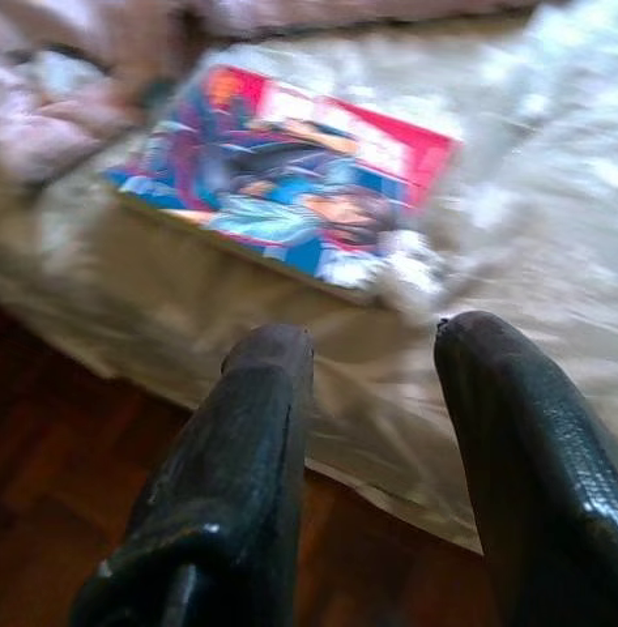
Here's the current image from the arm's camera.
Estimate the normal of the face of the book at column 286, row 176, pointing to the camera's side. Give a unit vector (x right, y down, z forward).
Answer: (-0.14, -0.49, -0.86)
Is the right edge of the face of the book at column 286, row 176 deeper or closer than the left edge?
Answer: closer
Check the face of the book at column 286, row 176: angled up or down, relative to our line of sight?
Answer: up
